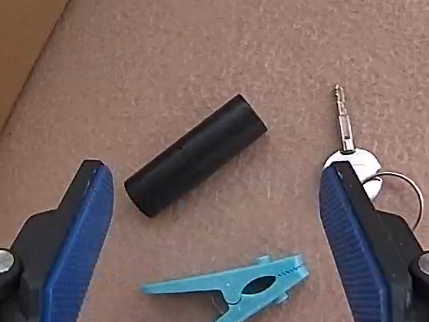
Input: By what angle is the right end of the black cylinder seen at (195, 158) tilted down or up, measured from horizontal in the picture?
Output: up by 39°
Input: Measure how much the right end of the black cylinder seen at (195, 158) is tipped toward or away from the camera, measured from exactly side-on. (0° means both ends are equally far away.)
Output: toward by 8°
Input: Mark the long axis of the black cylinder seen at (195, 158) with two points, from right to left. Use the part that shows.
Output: (254, 110) and (135, 206)
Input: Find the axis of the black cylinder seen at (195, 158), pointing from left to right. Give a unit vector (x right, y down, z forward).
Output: (0.77, -0.63, -0.11)
